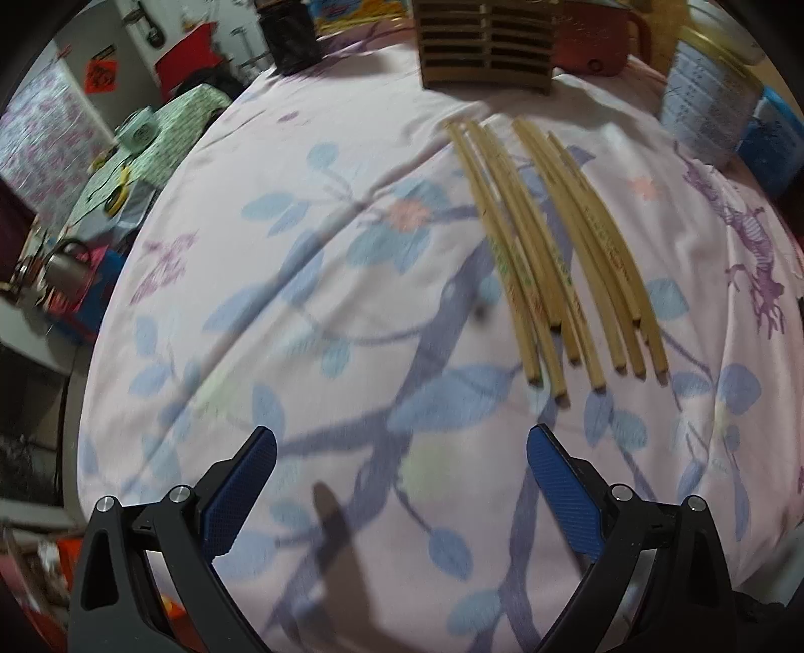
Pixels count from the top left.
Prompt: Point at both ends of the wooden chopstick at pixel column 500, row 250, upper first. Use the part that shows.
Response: column 451, row 122 and column 534, row 384

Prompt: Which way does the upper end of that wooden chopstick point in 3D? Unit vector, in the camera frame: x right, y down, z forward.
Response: x=-0.09, y=-0.91, z=0.41

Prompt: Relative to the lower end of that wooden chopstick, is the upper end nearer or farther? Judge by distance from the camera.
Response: farther

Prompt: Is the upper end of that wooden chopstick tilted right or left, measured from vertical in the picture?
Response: left

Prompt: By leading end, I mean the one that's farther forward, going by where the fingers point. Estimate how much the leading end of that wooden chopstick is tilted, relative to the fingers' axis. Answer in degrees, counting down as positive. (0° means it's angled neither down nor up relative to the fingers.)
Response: -53

